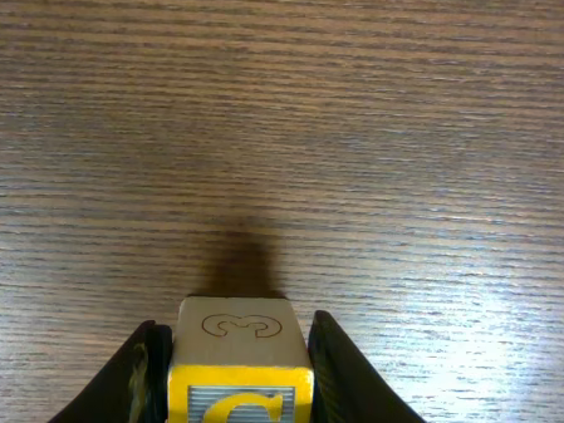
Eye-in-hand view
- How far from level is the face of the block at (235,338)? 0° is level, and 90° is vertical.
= 87 degrees
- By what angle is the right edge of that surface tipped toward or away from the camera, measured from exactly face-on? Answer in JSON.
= {"direction": "away", "degrees": 3}
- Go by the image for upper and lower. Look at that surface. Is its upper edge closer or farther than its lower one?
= Farther
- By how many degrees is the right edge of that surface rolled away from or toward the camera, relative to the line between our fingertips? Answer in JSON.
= {"direction": "away", "degrees": 1}
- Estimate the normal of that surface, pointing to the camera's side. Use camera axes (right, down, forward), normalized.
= x=0.06, y=-0.95, z=-0.29
